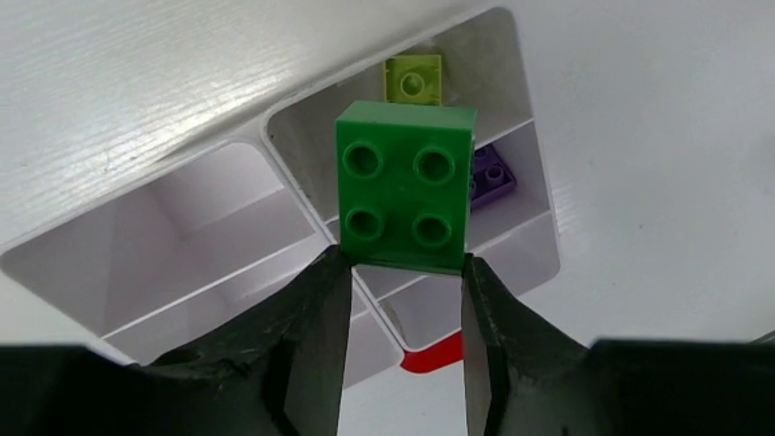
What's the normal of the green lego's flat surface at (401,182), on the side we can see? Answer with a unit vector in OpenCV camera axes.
x=-0.23, y=0.44, z=-0.87

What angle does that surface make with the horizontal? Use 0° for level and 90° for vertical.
22°

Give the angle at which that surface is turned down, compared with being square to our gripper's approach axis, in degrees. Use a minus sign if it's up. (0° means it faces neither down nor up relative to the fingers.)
-25

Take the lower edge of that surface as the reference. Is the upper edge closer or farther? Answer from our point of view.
Closer

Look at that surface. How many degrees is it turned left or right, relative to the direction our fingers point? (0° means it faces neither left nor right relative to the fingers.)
Left by 10°

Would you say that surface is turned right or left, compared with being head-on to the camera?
Left

